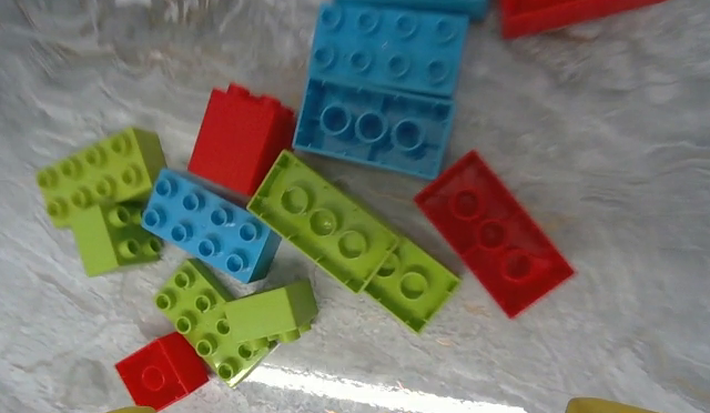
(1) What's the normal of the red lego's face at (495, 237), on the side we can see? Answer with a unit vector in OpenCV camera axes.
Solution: (-0.28, -0.04, -0.96)
